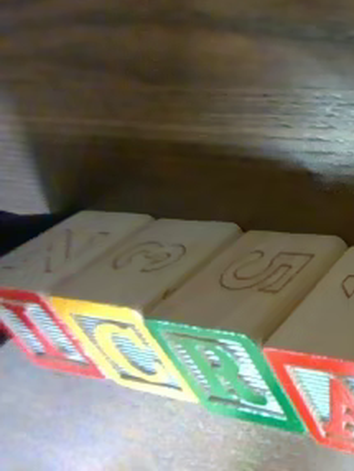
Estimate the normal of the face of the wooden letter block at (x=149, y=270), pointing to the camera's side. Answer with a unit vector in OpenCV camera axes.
[-0.39, -0.81, -0.45]
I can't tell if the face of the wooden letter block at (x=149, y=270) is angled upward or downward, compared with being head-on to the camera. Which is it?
up
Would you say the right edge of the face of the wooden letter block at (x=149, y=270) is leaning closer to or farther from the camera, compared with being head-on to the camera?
closer
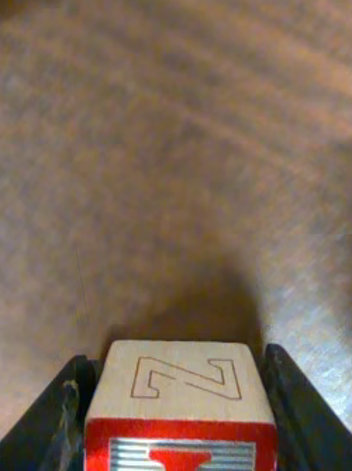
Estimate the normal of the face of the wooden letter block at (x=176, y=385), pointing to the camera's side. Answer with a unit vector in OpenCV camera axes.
[0.02, -0.98, -0.21]
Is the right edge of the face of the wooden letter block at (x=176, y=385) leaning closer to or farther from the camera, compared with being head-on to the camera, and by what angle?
2° farther
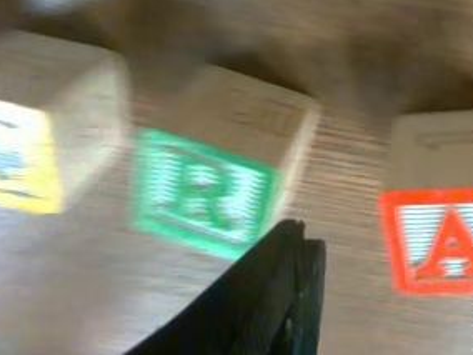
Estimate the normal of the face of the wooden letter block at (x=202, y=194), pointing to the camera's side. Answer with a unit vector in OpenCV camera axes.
[-0.36, 0.58, -0.73]
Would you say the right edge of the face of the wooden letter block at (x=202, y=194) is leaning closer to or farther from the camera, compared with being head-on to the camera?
closer
